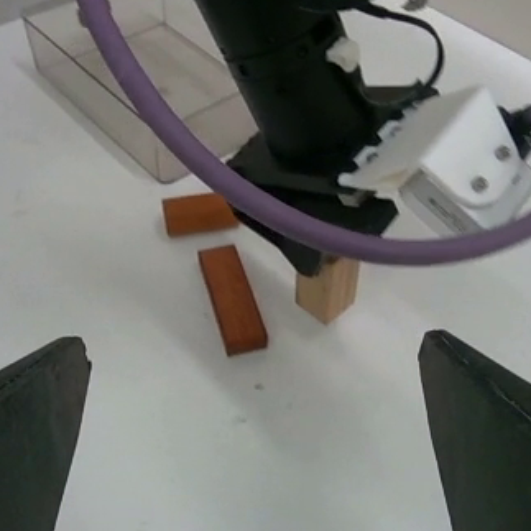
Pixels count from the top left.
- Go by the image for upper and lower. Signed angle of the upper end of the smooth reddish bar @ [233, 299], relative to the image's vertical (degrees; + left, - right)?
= 18
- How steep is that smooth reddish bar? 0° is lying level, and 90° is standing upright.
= 0 deg
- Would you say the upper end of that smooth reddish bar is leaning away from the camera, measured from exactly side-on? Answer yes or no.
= yes
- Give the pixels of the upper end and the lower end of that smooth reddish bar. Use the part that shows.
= [216, 246] and [250, 352]
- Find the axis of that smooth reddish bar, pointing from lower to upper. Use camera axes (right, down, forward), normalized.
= [-0.28, -0.74, 0.61]
